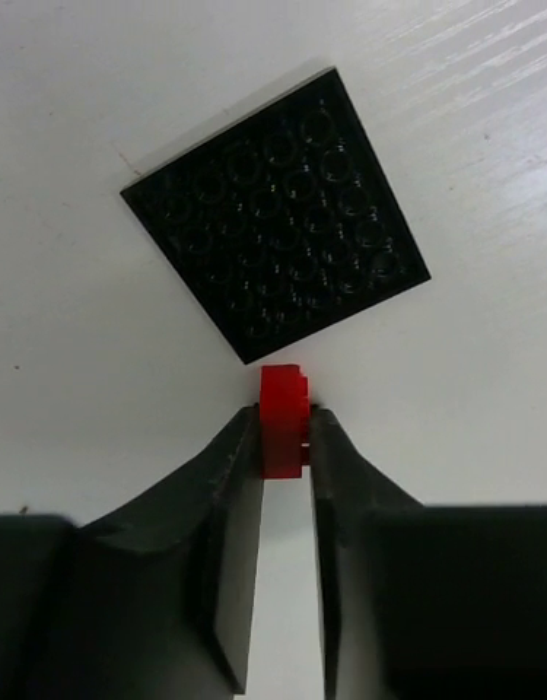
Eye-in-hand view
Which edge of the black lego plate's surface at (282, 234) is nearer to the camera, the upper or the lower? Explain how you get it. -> Normal (right, down, forward): [-0.03, 0.53, -0.85]
Result: Upper.
